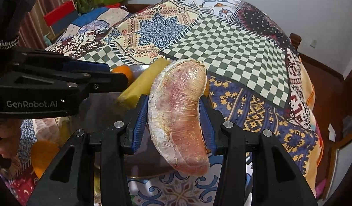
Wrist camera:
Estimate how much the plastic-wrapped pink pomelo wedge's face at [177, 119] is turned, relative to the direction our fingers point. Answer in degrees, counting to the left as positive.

3

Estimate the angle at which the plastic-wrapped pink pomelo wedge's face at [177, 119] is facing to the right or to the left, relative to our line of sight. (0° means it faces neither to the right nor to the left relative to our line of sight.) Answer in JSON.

{"direction": "none", "degrees": 0}

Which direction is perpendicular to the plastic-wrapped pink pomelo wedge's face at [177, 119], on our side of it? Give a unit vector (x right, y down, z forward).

x=-0.02, y=-0.07, z=-1.00

